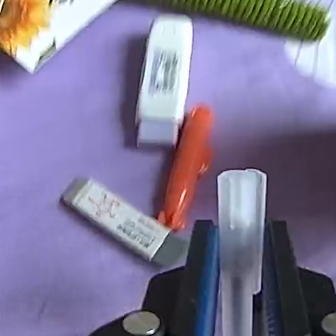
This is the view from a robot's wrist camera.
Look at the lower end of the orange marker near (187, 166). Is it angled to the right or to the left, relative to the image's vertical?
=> To the left.
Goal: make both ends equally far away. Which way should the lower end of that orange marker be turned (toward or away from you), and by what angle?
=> Turn it 23° away from me.
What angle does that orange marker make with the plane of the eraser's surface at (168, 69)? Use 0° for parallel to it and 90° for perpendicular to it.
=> 1°.
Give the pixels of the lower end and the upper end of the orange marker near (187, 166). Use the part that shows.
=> (168, 228) and (206, 105)
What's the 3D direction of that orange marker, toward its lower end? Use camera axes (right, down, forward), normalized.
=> (-0.29, 0.88, -0.36)
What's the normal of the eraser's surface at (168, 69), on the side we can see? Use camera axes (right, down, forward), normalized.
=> (-0.01, -0.36, -0.93)
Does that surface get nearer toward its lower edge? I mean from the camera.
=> Yes.
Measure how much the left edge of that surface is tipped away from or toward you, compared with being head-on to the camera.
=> 0°.
